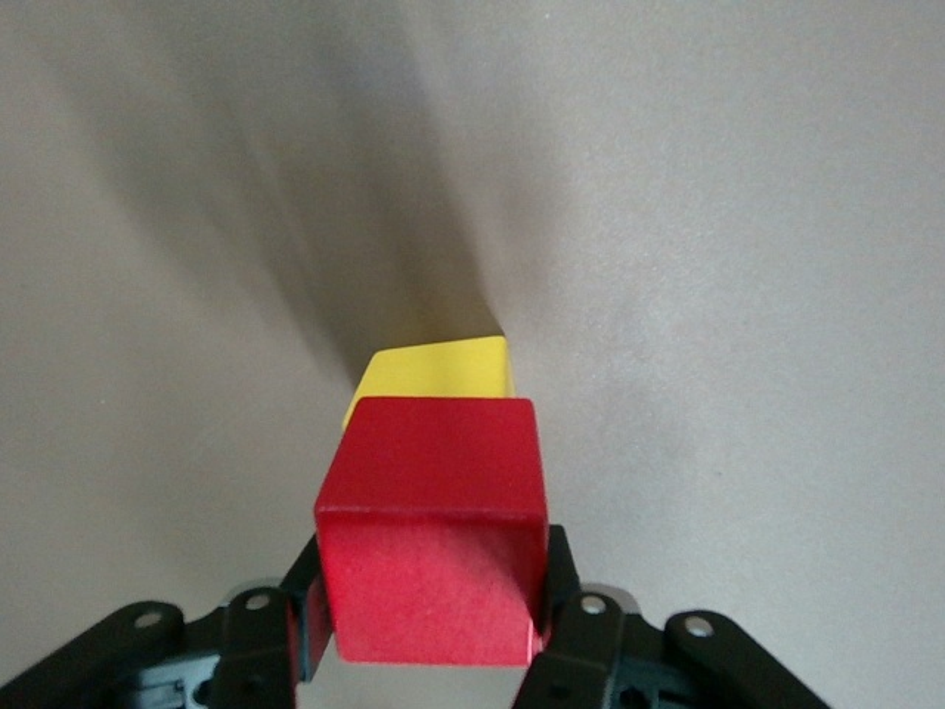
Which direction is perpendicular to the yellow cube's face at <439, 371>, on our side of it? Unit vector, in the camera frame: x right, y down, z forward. (-0.15, -0.87, -0.47)
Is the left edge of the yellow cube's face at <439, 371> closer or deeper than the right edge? deeper
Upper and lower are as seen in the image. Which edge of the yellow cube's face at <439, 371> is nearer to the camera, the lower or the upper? lower
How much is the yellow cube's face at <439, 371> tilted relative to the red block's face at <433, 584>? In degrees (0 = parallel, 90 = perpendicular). 84 degrees
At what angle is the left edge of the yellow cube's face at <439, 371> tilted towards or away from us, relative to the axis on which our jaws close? away by 7 degrees
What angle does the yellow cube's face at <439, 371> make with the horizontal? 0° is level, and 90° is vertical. 88 degrees
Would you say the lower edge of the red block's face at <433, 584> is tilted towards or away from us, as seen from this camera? away
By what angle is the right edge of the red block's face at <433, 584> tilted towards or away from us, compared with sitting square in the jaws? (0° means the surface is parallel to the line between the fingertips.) towards by 3 degrees
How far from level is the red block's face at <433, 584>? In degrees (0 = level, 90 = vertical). 4 degrees
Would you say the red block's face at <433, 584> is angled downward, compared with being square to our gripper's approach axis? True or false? true
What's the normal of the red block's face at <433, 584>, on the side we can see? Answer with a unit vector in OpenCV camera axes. (-0.06, 0.40, -0.92)
